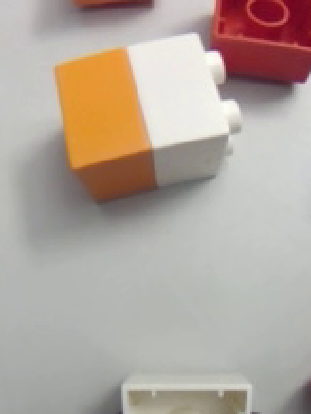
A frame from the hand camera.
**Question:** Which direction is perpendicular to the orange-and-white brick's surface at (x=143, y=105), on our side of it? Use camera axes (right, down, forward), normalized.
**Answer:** (-0.04, -0.25, -0.97)

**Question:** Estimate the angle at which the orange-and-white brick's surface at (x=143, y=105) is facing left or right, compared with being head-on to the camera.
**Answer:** Left by 4 degrees.

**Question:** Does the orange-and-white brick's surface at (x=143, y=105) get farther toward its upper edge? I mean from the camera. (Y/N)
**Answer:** Y

